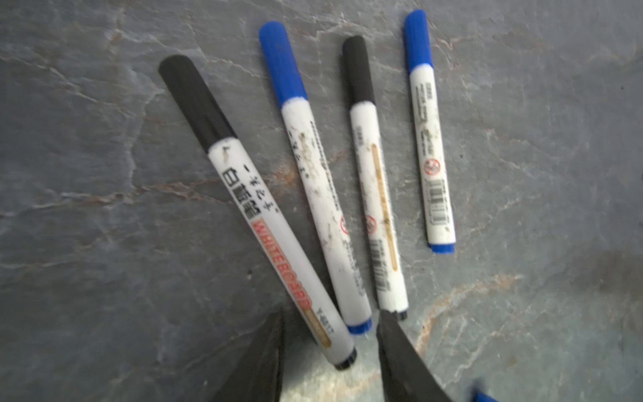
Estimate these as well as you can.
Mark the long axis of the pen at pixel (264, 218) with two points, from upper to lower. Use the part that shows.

(168, 57) and (351, 364)

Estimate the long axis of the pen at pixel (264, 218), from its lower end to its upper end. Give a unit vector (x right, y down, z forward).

x=-0.52, y=-0.85, z=-0.09

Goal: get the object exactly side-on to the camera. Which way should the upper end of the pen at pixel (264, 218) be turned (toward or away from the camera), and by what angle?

Turn it away from the camera by 2°

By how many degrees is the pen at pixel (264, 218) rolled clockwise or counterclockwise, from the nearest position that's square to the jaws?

Counterclockwise by 33°

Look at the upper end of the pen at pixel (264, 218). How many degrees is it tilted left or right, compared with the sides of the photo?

Left by 31°

